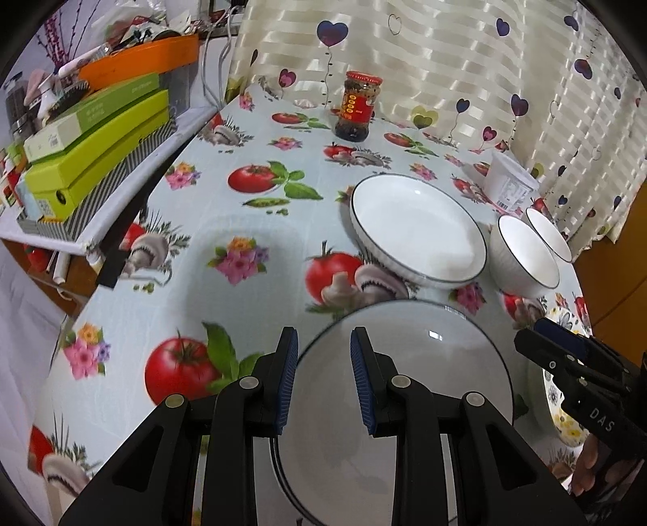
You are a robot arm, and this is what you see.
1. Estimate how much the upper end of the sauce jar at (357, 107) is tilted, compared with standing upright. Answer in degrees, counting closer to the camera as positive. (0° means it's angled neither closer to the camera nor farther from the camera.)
-1
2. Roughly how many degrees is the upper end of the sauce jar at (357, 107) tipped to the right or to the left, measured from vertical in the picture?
12° to the right.
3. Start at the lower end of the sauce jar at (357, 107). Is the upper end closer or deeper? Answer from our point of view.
Closer.
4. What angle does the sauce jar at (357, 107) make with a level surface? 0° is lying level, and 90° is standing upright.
88°.
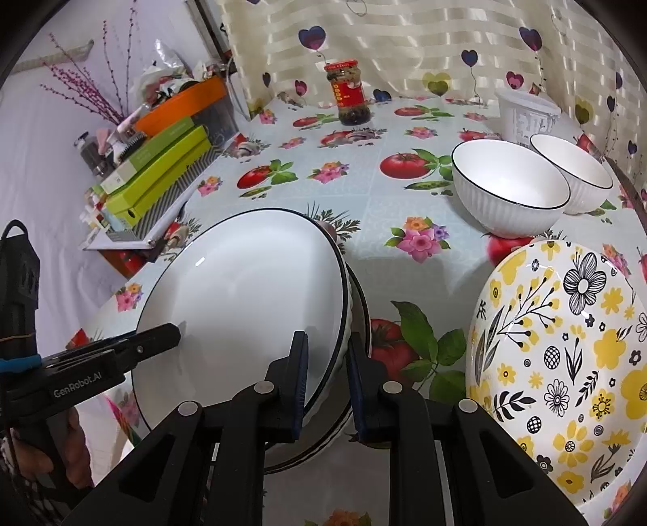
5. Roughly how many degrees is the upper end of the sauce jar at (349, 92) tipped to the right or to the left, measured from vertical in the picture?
15° to the left.
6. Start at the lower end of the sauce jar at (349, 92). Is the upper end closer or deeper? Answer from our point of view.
Closer.
